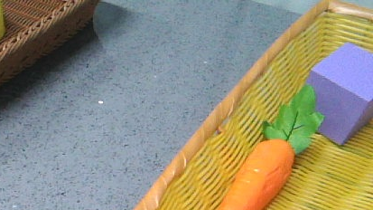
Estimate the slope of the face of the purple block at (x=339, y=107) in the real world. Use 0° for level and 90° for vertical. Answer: 82°
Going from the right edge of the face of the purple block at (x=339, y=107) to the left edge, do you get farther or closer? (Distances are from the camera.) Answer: Farther
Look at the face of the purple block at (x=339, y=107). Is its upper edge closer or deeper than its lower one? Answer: Closer
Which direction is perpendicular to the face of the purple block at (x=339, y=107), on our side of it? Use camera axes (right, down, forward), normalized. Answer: x=-0.63, y=0.49, z=-0.60
